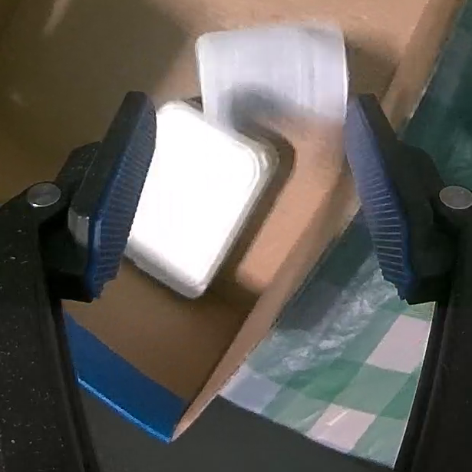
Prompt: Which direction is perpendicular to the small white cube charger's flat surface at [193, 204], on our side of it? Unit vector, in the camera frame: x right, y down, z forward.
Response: (-0.27, 0.25, -0.93)

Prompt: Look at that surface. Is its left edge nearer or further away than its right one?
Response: Further away

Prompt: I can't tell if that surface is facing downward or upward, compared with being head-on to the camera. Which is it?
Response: Down

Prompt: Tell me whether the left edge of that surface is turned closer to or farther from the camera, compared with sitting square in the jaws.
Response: Farther

